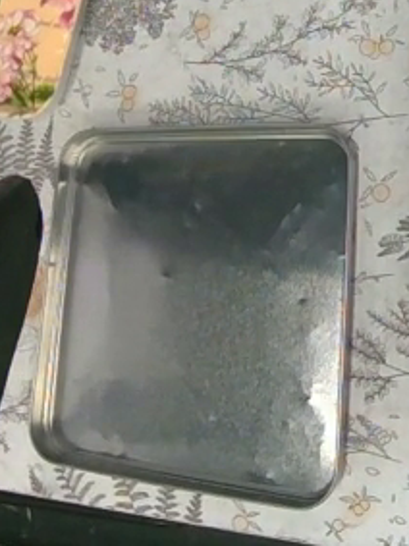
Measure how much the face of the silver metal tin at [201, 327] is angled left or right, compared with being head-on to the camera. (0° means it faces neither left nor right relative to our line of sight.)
left by 30°
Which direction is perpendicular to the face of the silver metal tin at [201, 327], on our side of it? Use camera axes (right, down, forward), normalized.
(-0.50, -0.03, -0.86)
